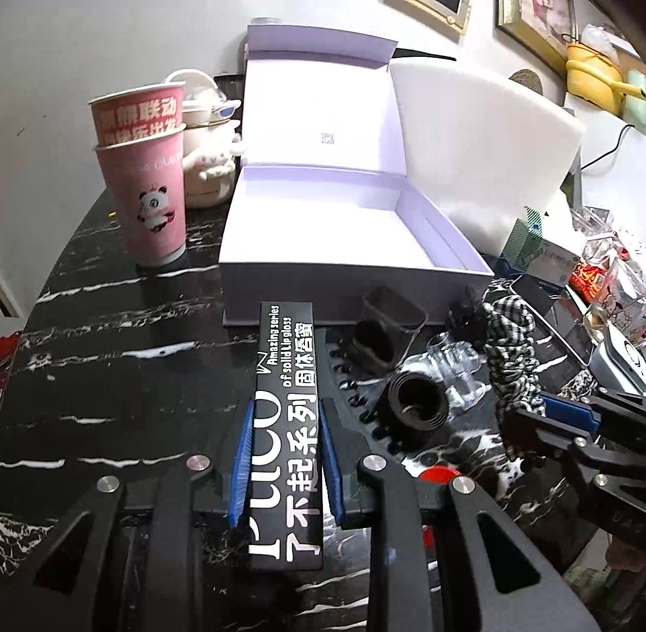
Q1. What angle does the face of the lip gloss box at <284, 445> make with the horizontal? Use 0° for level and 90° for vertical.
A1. 4°

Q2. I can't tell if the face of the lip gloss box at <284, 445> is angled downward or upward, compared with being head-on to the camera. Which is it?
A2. Up

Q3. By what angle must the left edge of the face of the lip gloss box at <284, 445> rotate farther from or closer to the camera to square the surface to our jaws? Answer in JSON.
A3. {"turn": "farther", "degrees": 1}

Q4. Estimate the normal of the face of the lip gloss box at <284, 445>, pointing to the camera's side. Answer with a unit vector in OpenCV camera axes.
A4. (0.13, -0.65, -0.75)

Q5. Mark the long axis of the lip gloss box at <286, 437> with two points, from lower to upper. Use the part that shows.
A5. <286, 571> and <285, 301>

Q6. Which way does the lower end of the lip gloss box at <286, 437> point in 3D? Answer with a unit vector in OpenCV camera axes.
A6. (0.08, 0.76, -0.65)

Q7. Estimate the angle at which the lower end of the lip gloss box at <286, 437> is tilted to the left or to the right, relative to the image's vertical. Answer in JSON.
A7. {"direction": "none", "degrees": 0}

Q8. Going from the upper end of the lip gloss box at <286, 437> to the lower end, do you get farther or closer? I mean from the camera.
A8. Closer

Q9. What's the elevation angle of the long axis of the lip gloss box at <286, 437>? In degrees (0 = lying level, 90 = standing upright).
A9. 3°

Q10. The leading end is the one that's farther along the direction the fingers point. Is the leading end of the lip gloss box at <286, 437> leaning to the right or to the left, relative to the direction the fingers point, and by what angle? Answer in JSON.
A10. {"direction": "none", "degrees": 0}

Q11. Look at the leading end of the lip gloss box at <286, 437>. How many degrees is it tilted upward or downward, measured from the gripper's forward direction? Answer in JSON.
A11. {"direction": "up", "degrees": 36}

